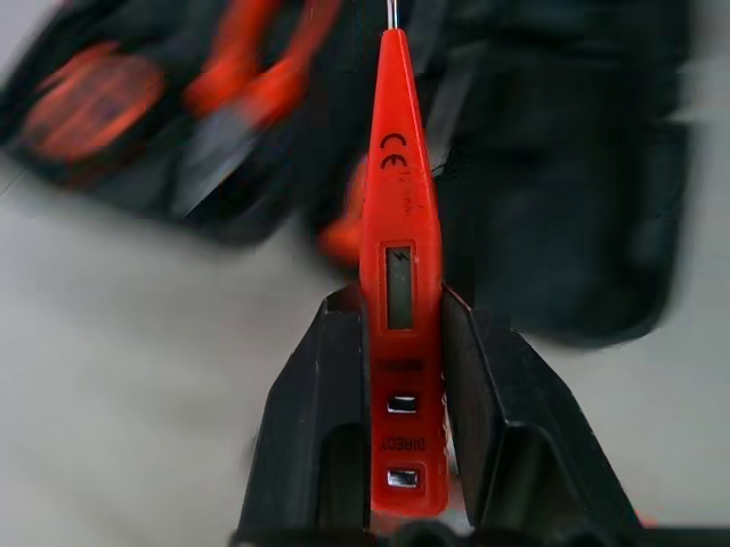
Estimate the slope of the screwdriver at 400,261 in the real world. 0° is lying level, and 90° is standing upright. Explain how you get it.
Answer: Ends: upper 393,0; lower 407,515
Axis, lower to upper (right, down, forward): x=-0.03, y=-1.00, z=0.02
Up: x=0.03, y=-0.34, z=-0.94
Result: 19°.
